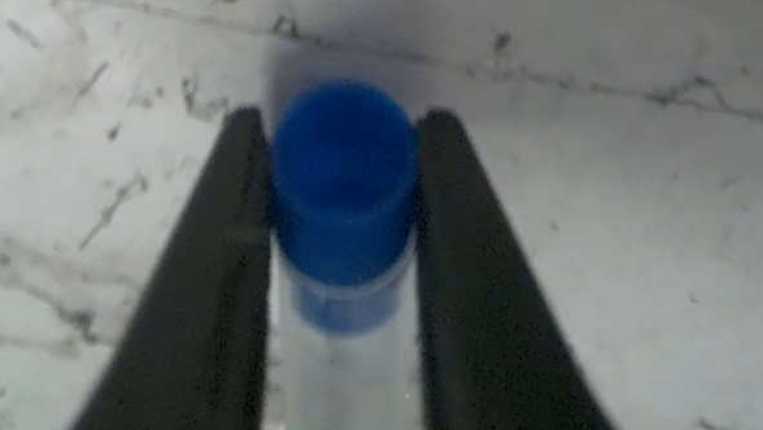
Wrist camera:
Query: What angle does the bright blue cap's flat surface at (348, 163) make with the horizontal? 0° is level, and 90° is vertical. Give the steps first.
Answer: Normal (right, down, forward): (0.06, -0.27, -0.96)
Up: (0.09, 0.80, -0.59)
Result: 69°
